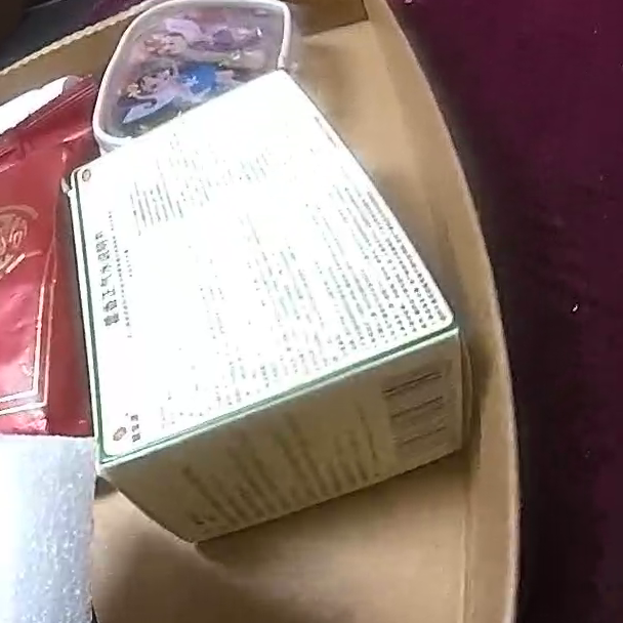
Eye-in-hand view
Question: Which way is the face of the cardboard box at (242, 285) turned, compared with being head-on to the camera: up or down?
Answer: Up.

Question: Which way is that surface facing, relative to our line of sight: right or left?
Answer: Left.

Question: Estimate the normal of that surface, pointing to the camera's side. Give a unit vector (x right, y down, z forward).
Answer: x=-0.24, y=-0.60, z=-0.76

